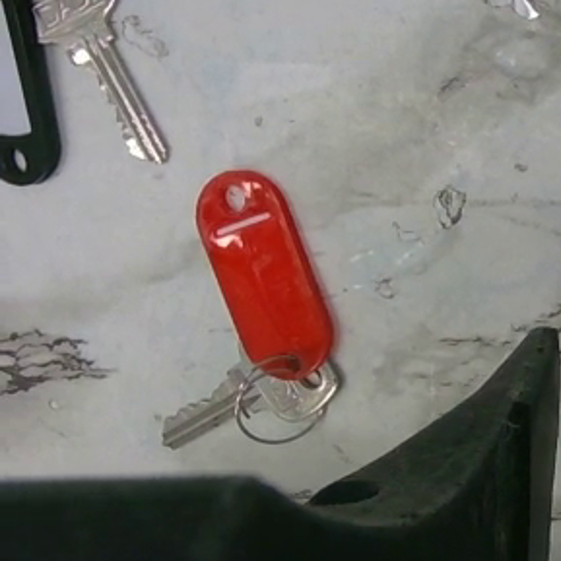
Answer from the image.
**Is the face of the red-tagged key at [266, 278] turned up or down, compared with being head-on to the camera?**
Down

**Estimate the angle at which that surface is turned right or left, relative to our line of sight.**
Left by 34°

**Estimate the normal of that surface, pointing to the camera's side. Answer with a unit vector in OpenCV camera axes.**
[-0.53, 0.19, -0.82]

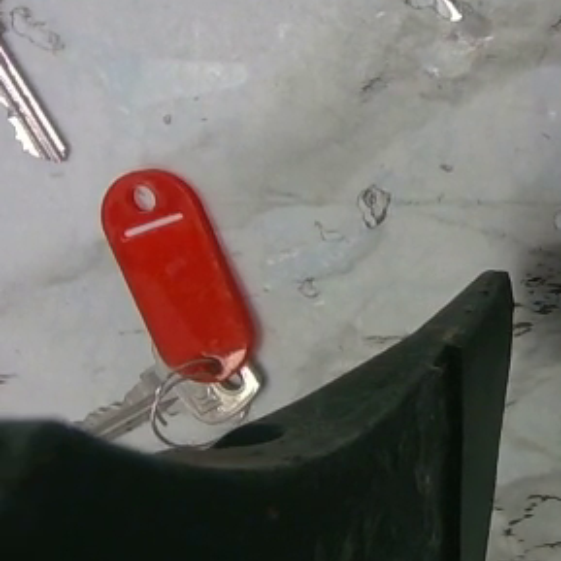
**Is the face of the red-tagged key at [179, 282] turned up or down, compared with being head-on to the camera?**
Down

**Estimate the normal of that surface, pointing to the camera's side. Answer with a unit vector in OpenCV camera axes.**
[-0.44, 0.28, -0.85]

